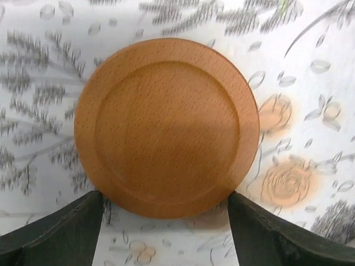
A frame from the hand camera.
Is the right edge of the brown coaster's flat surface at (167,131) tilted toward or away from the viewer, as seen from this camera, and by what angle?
0°
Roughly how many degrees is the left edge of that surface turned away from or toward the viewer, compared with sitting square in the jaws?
0°
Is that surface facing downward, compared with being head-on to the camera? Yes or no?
yes
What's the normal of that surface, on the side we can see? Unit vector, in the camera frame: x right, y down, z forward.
[0.03, 0.22, -0.97]
